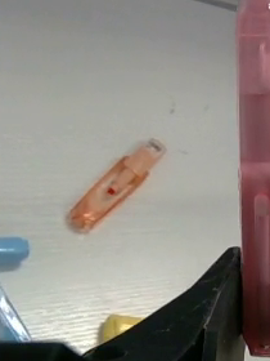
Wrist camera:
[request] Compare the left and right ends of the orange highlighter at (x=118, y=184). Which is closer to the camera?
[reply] the left end
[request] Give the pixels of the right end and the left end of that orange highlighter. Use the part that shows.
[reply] (x=161, y=142) and (x=73, y=228)
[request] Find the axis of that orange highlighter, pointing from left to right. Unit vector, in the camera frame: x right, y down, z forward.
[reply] x=0.55, y=-0.58, z=0.60
